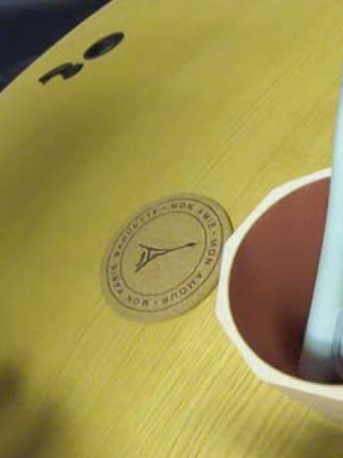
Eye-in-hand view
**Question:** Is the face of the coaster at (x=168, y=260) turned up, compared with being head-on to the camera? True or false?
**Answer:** True

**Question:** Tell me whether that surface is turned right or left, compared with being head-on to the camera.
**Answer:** Left

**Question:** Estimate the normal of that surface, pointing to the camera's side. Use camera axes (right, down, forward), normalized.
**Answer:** (-0.50, -0.53, -0.68)

